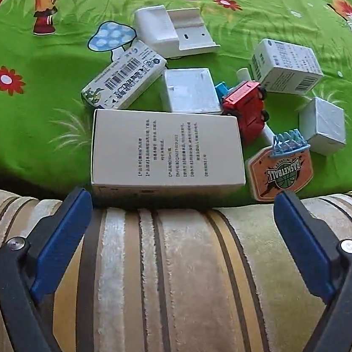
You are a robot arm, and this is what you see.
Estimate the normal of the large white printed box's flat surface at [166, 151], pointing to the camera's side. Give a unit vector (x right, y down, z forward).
(0.20, -0.24, -0.95)
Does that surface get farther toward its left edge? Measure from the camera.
No.
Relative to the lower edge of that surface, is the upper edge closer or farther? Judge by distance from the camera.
Farther.
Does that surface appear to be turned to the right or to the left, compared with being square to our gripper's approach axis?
Right.
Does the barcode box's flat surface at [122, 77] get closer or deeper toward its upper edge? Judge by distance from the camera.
Deeper.
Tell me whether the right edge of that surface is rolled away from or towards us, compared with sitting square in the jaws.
Away.
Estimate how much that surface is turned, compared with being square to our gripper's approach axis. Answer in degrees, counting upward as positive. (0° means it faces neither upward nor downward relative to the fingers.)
39
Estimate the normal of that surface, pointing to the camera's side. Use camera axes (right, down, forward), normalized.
(0.22, -0.19, -0.96)
